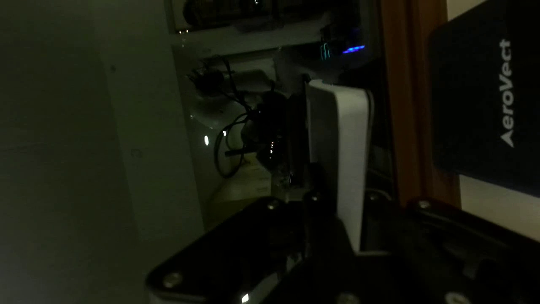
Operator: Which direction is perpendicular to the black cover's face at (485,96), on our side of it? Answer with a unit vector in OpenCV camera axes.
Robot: [-0.99, 0.13, 0.06]
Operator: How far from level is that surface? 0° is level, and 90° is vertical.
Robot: 1 deg.
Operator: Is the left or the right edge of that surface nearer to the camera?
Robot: Right.
